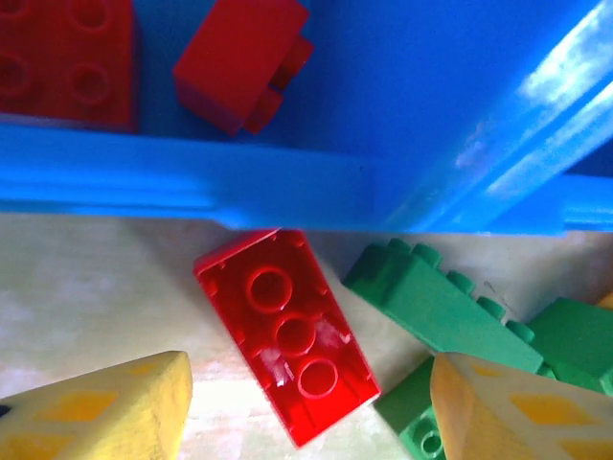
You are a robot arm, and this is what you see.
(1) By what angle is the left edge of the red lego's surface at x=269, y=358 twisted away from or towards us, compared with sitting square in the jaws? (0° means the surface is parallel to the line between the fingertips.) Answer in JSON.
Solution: {"direction": "towards", "degrees": 15}
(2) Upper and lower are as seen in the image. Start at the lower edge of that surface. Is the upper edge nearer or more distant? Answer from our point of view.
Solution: nearer
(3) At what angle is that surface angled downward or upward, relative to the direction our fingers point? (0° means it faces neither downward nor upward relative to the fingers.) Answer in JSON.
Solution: {"direction": "up", "degrees": 25}
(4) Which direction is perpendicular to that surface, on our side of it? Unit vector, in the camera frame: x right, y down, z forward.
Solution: x=0.24, y=0.08, z=-0.97
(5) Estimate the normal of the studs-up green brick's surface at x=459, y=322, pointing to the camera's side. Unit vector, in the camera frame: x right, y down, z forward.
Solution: x=0.27, y=0.09, z=-0.96
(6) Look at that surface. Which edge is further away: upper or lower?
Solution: lower
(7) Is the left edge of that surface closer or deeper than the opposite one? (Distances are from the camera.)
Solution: closer
